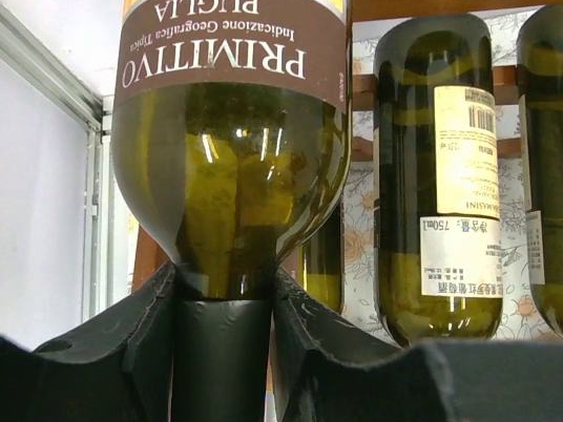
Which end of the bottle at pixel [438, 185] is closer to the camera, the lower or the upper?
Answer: Lower
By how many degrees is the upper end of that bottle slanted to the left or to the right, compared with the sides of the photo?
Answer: 1 degree left
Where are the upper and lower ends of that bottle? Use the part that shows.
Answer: [433, 14] and [442, 349]
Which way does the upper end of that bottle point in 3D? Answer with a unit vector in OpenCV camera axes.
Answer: x=0.03, y=-0.98, z=0.17
